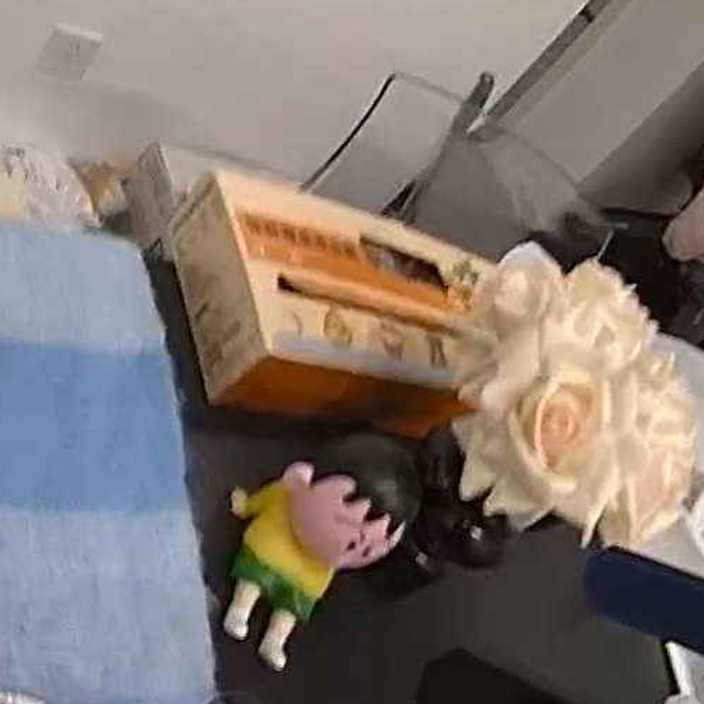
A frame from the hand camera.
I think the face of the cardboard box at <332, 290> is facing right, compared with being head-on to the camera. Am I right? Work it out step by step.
Normal (right, down, forward): [0.67, -0.48, -0.57]
Result: Yes.
